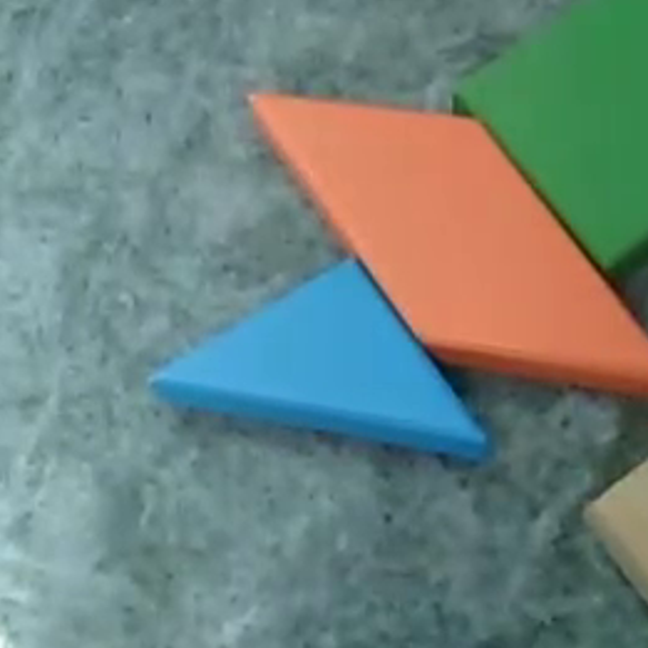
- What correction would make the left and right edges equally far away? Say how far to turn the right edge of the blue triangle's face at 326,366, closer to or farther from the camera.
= Turn it farther from the camera by 1 degree
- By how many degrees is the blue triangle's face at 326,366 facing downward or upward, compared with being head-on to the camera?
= Upward by 23 degrees
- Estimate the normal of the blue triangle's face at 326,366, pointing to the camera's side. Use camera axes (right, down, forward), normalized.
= [-0.01, -0.42, -0.91]
